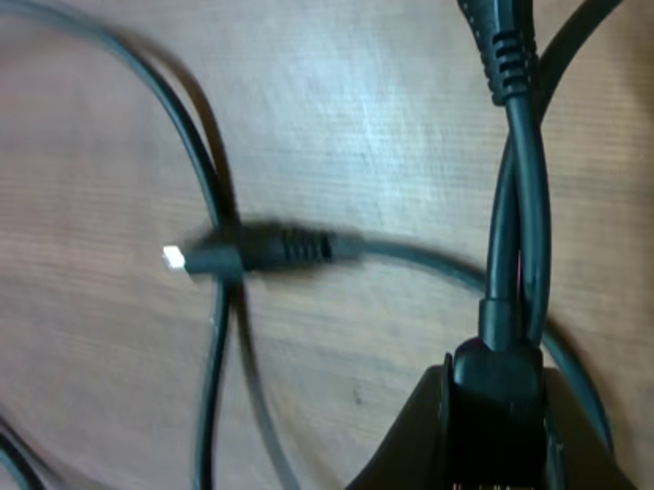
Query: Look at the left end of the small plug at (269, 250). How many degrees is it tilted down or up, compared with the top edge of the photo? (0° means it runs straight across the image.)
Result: Down by 4°
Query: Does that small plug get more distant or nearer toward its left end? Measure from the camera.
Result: More distant
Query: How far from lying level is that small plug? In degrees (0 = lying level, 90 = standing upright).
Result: 8°
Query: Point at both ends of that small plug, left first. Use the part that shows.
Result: (163, 258) and (361, 243)
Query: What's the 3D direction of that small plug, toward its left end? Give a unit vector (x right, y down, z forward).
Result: [-0.87, 0.06, 0.50]
